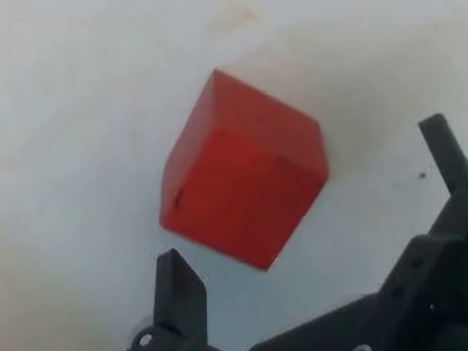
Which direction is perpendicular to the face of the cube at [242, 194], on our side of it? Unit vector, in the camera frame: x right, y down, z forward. x=0.01, y=0.52, z=-0.86
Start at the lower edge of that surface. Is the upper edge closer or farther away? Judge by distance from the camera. Closer
